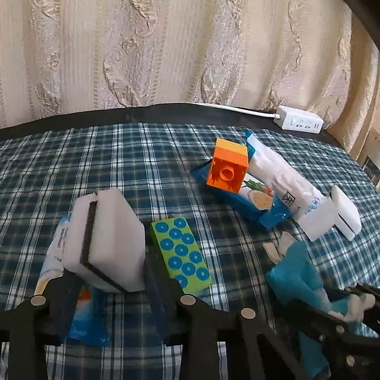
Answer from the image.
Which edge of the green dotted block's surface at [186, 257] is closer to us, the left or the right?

Left.

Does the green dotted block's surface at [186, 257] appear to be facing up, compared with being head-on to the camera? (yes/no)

Yes.

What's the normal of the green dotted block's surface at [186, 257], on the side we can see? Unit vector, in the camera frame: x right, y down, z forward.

x=0.18, y=-0.72, z=-0.67

